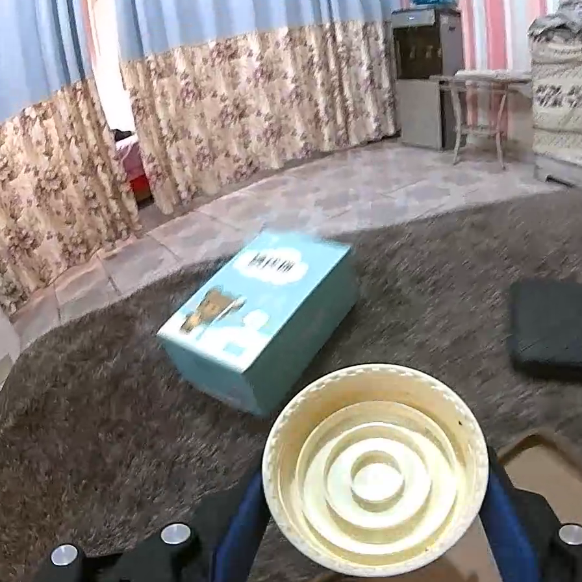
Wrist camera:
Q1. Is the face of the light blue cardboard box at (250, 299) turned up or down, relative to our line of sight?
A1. up

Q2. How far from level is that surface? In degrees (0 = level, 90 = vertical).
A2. 4°

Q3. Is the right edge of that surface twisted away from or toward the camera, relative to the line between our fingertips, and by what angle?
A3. toward the camera by 3°

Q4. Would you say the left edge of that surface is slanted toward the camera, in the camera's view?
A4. no

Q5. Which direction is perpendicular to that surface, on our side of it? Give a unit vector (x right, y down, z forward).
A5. (-0.18, -0.75, -0.63)

